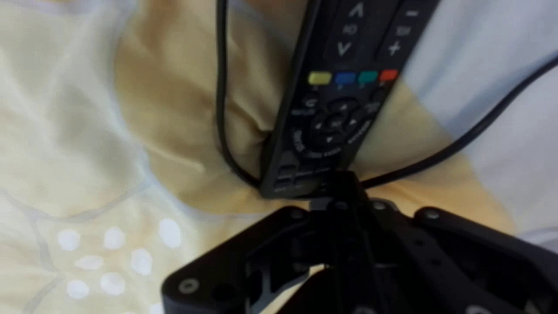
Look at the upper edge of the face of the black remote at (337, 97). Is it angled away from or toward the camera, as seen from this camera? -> toward
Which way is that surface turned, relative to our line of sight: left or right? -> right
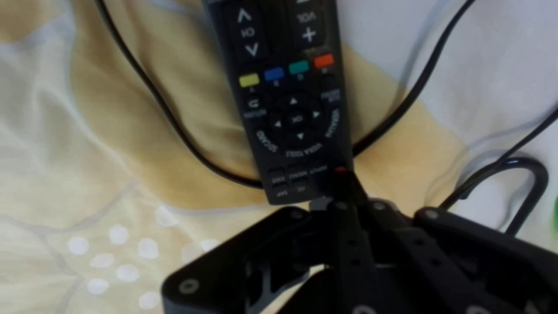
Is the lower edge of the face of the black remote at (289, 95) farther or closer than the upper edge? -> farther
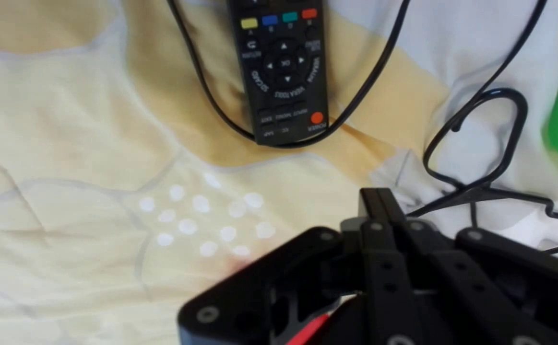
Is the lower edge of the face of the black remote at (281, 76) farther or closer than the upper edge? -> farther
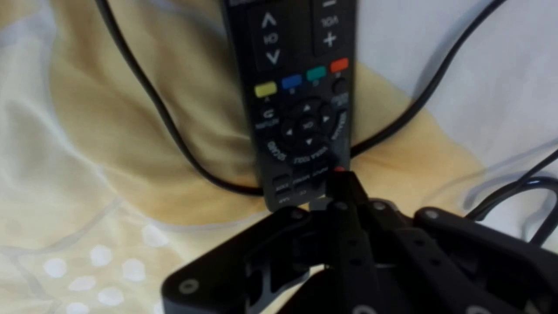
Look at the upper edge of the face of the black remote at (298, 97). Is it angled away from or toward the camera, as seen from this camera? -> toward
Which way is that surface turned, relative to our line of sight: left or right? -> right
